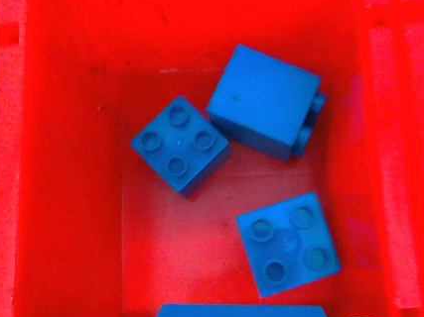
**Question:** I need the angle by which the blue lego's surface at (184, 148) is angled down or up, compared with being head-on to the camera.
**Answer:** up by 11 degrees

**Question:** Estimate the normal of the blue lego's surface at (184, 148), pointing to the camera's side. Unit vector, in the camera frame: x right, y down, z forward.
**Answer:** (-0.06, -0.17, -0.98)

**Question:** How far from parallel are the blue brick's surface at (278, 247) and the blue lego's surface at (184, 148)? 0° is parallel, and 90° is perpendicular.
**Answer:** 4 degrees

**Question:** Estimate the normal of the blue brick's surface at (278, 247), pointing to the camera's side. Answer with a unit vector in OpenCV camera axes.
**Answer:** (-0.09, -0.23, -0.97)

